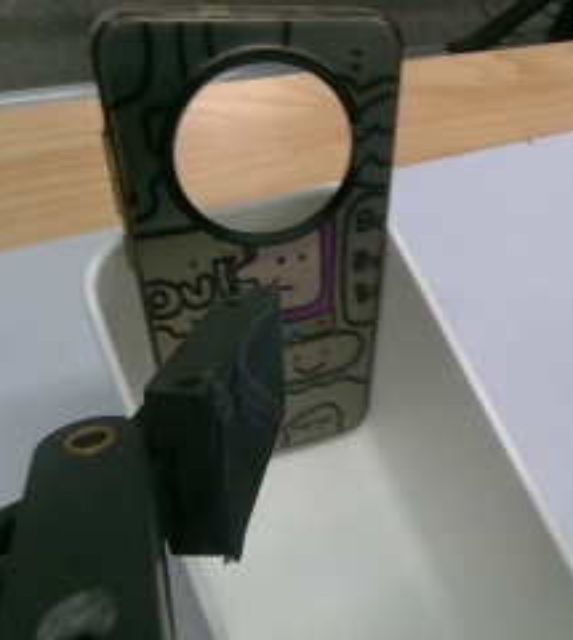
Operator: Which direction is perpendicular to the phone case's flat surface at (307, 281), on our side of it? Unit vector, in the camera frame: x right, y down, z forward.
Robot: [0.27, 0.60, -0.75]
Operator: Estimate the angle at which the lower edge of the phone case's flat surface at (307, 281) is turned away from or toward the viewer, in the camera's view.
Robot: away by 35 degrees
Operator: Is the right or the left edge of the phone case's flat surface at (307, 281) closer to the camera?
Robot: left
